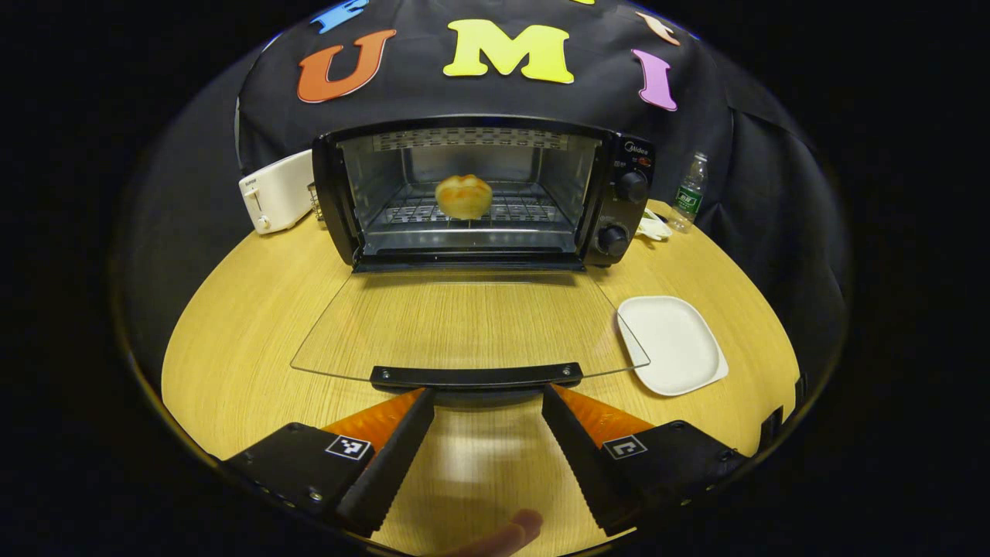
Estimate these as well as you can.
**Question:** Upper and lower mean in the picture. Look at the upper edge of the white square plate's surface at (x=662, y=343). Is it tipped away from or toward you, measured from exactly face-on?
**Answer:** away from me

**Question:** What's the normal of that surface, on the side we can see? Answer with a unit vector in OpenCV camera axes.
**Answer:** [0.02, -0.71, -0.70]

